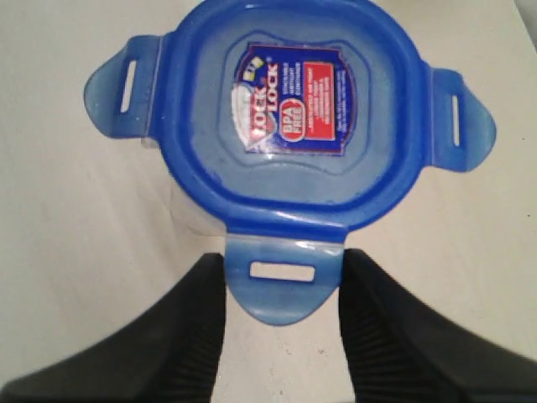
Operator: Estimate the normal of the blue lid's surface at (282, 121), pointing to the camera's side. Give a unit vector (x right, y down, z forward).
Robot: x=0.20, y=-0.11, z=-0.97
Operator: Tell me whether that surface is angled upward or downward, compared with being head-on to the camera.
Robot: Up.
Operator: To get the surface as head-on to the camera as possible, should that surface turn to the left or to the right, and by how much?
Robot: Turn it left by 14°.
